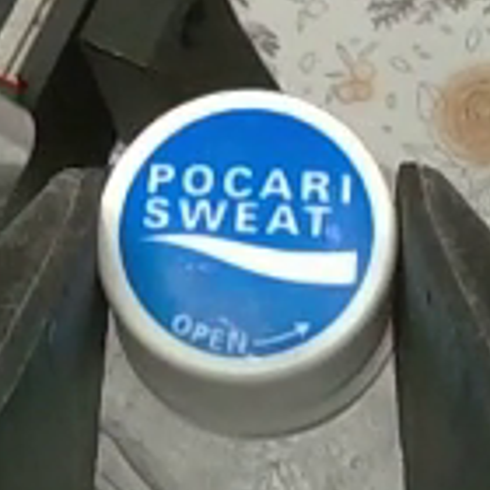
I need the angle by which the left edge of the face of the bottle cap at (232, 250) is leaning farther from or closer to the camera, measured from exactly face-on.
Farther by 5°
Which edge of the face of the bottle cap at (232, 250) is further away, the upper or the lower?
Upper
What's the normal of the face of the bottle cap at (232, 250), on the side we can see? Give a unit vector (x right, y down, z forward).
(-0.07, -0.29, -0.96)
